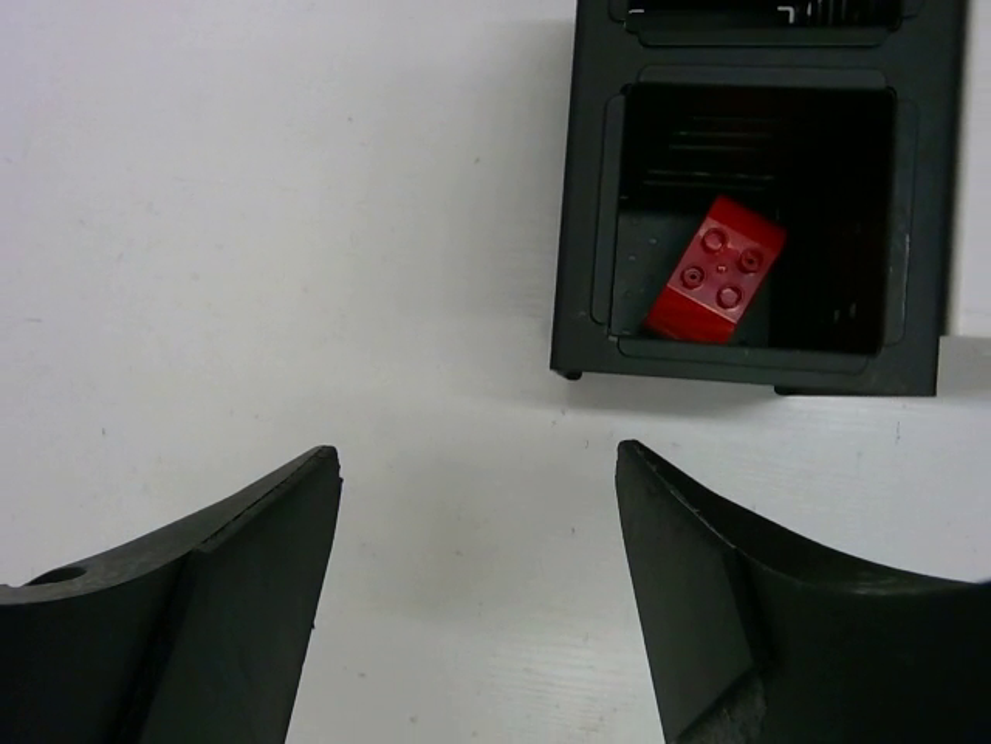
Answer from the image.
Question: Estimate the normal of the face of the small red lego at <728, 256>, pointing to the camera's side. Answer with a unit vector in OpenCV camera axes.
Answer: x=-0.18, y=-0.05, z=-0.98

